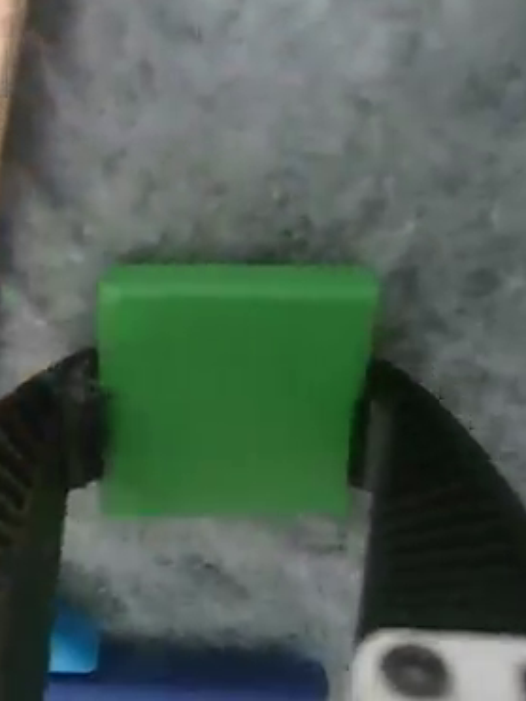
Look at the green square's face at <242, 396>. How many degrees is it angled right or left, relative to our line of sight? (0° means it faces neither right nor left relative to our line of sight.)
4 degrees right
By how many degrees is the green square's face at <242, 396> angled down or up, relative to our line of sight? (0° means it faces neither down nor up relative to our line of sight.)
33 degrees down
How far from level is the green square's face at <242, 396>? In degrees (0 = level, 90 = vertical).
4 degrees
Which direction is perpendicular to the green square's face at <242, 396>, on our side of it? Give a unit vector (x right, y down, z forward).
x=0.08, y=0.50, z=-0.86
